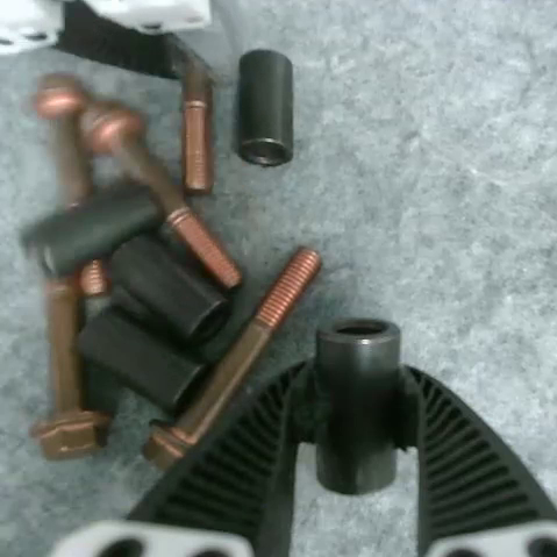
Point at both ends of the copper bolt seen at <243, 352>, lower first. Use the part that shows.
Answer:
<162, 469> and <314, 251>
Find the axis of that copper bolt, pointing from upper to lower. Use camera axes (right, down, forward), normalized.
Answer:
x=-0.56, y=0.81, z=-0.18
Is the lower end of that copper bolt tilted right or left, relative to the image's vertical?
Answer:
Left
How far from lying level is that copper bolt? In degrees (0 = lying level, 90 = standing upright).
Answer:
3°
